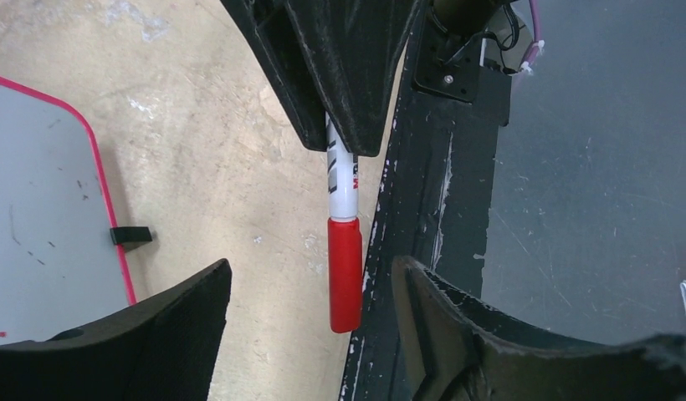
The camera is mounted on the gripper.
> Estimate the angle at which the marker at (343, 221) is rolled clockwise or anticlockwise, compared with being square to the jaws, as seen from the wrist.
anticlockwise by 3 deg
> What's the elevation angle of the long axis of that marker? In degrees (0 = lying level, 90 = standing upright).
30 deg
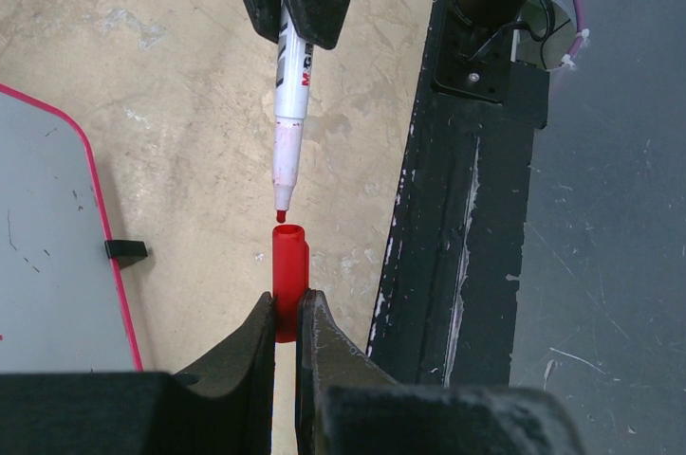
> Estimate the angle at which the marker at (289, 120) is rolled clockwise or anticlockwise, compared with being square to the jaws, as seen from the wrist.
clockwise by 6 deg
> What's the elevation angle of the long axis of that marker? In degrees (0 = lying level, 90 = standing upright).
37 deg
